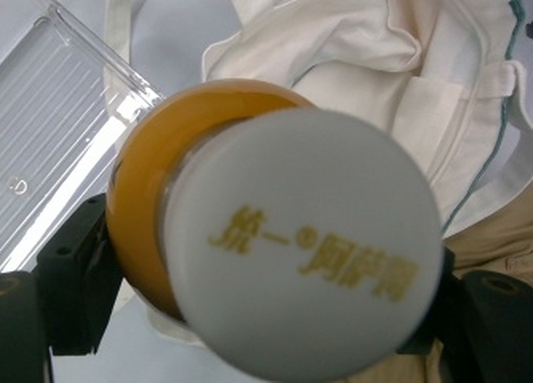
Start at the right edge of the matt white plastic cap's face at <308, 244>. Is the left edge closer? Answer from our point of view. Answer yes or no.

Yes

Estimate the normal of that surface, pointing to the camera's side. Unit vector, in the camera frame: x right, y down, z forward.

x=0.25, y=0.02, z=-0.97

